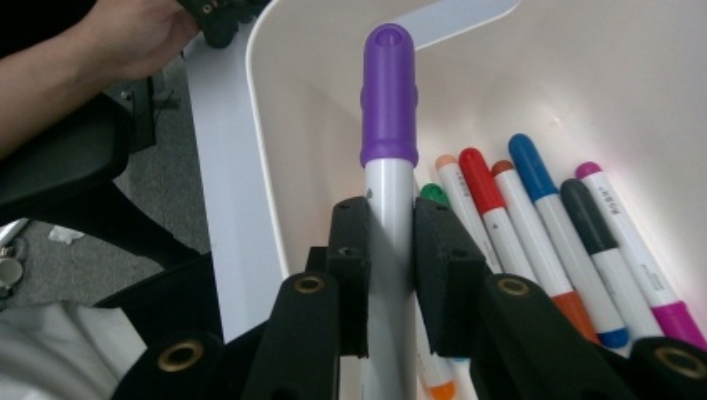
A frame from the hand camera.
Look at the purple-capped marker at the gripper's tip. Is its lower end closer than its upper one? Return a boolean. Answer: True
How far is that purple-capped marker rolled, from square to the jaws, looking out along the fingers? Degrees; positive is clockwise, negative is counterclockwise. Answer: -1
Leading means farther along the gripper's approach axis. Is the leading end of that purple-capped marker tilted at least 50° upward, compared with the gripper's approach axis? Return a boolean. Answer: True
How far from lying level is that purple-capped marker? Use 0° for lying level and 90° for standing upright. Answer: 6°
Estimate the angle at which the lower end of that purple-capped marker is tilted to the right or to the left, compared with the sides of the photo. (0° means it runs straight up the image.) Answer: To the right by 2°
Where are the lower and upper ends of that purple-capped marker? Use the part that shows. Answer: <392, 168> and <386, 24>
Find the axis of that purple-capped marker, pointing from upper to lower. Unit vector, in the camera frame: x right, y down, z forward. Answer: x=0.01, y=0.98, z=-0.18
